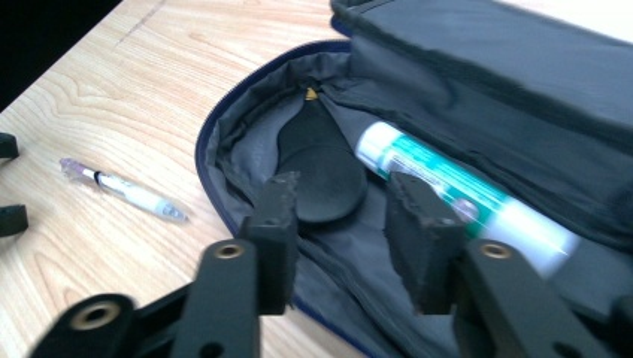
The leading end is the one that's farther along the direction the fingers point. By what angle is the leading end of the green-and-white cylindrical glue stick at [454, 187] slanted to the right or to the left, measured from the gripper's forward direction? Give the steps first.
Ends: left [364, 130]; right [567, 258]
Axis, right to left (right, down, forward): x=-0.64, y=-0.54, z=0.55
Fingers: x=-0.01, y=-0.31, z=0.95
Result: 43 deg to the left.
